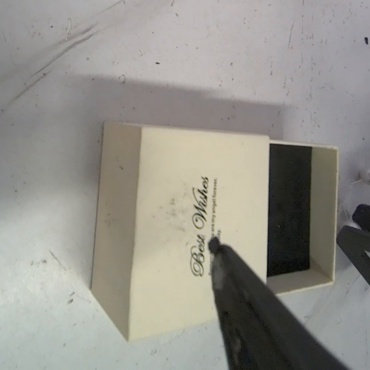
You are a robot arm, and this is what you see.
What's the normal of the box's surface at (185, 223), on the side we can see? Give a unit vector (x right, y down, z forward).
x=0.62, y=0.19, z=-0.76
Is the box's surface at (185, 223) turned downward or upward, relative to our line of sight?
downward
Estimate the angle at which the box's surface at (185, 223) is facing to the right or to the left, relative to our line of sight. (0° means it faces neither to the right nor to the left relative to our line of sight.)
39 deg to the right
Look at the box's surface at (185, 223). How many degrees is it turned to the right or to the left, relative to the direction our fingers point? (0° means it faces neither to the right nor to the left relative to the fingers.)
28 deg to the right
